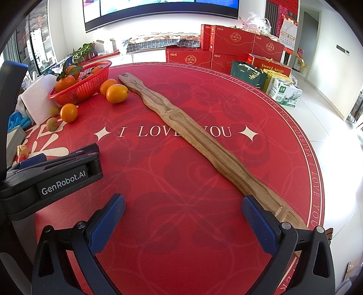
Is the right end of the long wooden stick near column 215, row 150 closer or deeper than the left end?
Closer.
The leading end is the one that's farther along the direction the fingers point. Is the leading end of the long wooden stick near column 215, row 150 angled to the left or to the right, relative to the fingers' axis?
Left.
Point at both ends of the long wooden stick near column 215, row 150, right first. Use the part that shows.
column 302, row 234 and column 118, row 76
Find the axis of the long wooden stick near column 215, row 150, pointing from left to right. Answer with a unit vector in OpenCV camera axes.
x=0.63, y=0.60, z=-0.50
